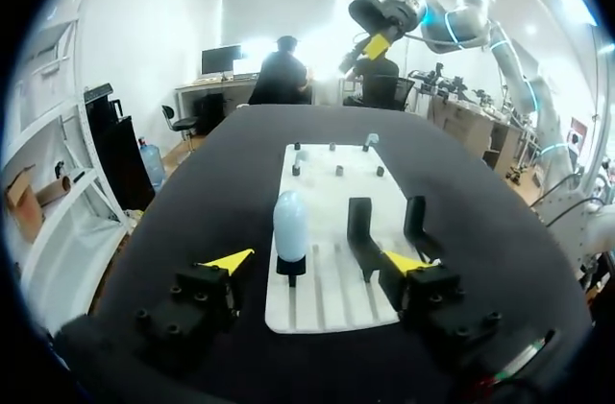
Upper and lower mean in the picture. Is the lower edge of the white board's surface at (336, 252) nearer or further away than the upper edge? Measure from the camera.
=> Nearer
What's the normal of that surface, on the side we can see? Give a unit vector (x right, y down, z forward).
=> (0.02, -0.77, -0.64)
